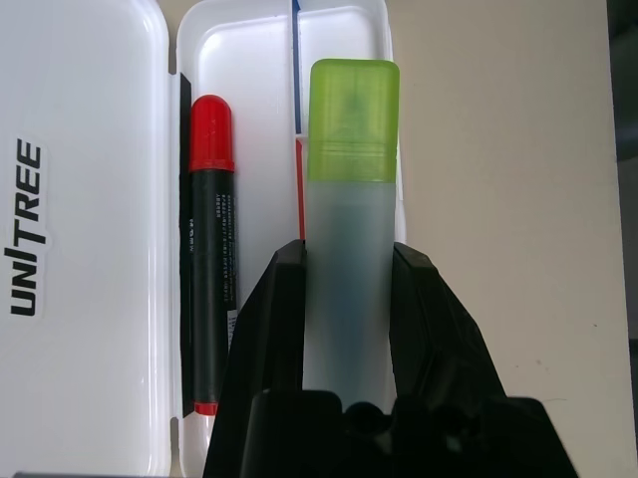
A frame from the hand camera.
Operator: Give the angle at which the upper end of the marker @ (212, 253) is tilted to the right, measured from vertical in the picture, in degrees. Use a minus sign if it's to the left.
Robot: 0
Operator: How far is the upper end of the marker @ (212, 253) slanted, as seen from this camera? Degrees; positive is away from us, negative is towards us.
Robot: 6
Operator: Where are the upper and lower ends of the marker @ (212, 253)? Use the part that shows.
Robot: (212, 96) and (213, 414)
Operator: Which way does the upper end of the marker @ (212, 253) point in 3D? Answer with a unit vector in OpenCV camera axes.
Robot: [-0.03, -0.99, 0.12]
